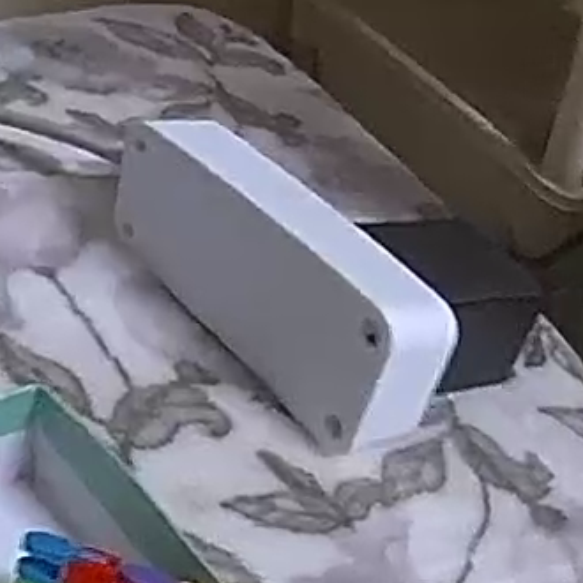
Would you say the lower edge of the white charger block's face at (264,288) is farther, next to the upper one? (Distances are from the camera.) yes
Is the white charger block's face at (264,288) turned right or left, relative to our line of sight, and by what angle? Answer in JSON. {"direction": "left", "degrees": 47}
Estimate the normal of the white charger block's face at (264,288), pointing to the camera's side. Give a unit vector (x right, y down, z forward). (-0.71, 0.12, -0.69)
